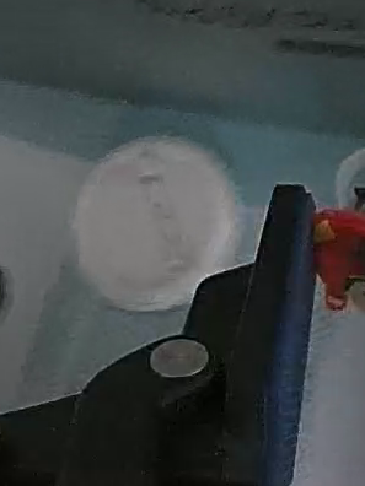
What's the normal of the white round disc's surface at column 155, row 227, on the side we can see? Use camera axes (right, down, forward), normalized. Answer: x=-0.41, y=-0.22, z=-0.88
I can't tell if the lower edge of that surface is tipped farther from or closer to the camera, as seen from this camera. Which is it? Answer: closer to the camera
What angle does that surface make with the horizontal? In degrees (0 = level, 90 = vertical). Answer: 2°
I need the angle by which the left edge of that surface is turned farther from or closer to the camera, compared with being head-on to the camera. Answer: farther from the camera by 27°
